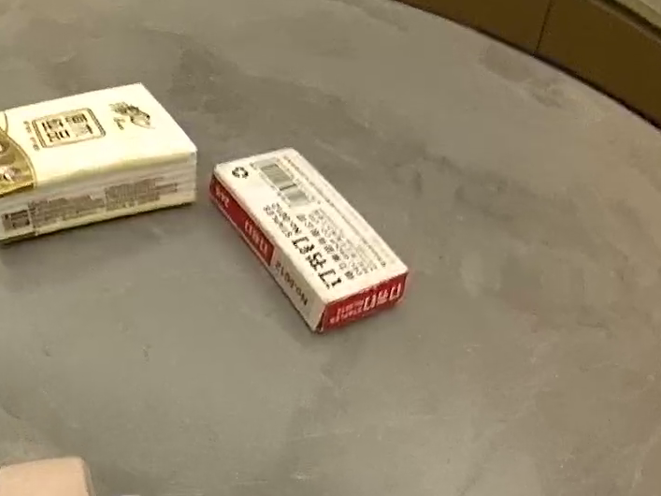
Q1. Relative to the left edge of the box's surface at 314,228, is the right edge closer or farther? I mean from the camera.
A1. Farther.

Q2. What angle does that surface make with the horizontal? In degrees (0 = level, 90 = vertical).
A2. 1 degree.

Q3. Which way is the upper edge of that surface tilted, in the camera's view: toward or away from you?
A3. Away.

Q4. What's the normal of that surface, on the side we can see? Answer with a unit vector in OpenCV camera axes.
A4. x=0.26, y=-0.69, z=-0.68

